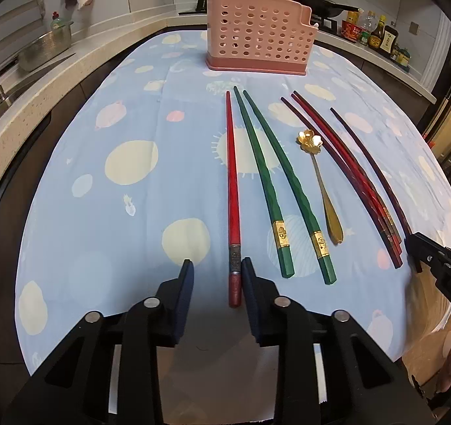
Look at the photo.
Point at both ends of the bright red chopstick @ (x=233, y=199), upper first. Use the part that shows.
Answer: (x=227, y=91) and (x=235, y=308)
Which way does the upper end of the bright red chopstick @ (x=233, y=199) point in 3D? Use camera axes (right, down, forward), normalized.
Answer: [-0.01, -0.88, 0.47]
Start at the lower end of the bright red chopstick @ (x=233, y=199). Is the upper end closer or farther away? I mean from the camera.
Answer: farther away
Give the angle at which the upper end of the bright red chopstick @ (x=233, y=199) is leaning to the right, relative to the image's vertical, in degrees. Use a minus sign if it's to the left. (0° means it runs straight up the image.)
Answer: -2
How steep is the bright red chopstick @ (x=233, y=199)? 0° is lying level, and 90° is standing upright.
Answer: 0°
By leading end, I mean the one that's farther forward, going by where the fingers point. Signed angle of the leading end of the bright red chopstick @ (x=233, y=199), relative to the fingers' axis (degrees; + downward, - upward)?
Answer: -47
